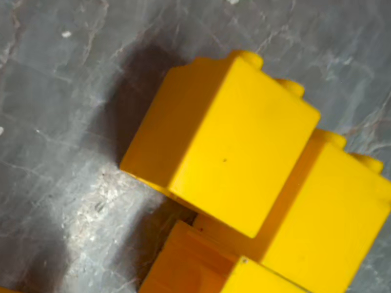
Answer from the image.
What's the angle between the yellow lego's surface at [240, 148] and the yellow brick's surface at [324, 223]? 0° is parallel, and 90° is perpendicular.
1 deg.
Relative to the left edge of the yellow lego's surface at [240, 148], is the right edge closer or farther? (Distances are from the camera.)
Farther.
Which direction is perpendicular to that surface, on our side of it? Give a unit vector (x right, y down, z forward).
(0.59, 0.12, -0.80)
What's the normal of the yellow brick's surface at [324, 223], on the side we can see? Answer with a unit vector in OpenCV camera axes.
(0.57, 0.12, -0.82)
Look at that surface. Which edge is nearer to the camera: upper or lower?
The upper edge.
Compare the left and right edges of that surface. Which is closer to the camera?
The left edge.
